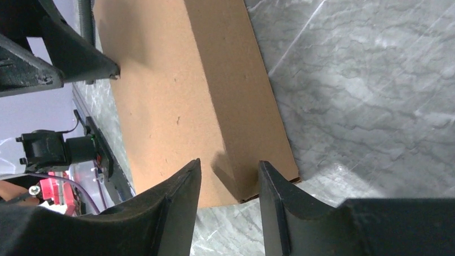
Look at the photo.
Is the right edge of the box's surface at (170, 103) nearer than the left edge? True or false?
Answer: True
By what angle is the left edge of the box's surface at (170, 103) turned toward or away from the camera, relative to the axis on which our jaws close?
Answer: 46° away
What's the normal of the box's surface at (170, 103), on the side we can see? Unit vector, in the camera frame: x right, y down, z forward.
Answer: x=-0.76, y=0.12, z=-0.64
